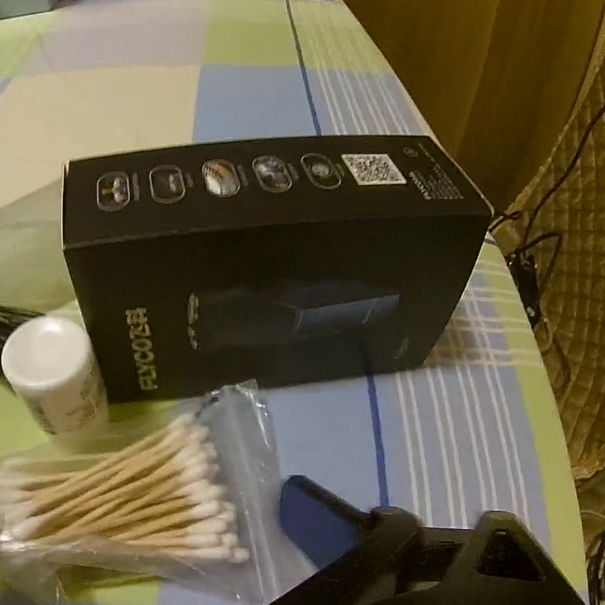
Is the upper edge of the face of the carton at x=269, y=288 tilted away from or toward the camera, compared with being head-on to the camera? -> toward the camera
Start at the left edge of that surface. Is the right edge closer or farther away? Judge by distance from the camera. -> farther away
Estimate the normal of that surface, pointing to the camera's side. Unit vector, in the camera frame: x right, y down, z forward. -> (0.26, 0.71, -0.66)
